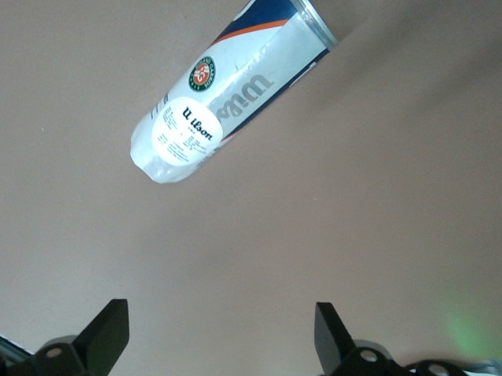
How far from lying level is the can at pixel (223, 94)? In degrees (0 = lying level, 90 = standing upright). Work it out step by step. Ends: upper (310, 3); lower (146, 174)
Axis, lower to upper (right, down, forward): [0.71, -0.56, -0.44]
Up: [-0.15, 0.48, -0.86]
Result: 0 degrees.
